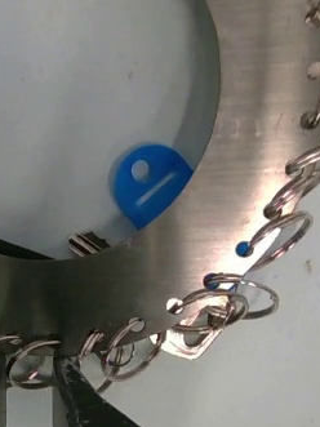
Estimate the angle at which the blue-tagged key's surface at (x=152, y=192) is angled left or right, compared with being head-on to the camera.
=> Right by 6 deg.
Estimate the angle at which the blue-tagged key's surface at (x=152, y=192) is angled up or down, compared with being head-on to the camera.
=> Up by 8 deg.
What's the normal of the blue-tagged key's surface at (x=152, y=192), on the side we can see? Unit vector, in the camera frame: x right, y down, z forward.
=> [0.11, -0.09, -0.99]
